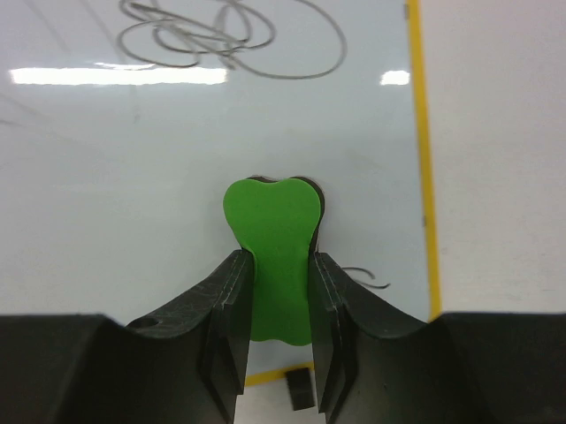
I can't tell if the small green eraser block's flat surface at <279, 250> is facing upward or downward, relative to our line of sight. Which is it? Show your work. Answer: Normal (right, down, forward): (-0.07, 0.18, -0.98)
Result: Downward
